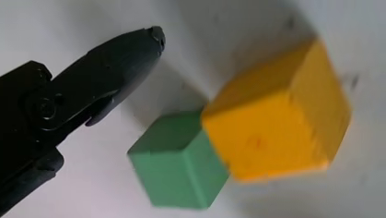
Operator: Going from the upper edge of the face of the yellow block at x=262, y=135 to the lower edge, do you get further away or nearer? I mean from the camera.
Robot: Further away.
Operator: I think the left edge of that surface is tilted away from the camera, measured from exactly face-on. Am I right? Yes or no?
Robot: Yes.
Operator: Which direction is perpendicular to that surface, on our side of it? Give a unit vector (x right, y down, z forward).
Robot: x=-0.43, y=0.48, z=-0.76
